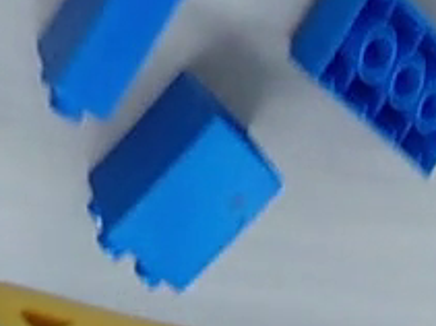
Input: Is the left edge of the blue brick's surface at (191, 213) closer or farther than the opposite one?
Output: closer
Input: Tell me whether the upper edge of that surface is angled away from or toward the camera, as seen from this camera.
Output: toward the camera
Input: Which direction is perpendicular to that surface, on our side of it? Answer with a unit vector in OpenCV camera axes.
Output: x=0.32, y=0.45, z=-0.83
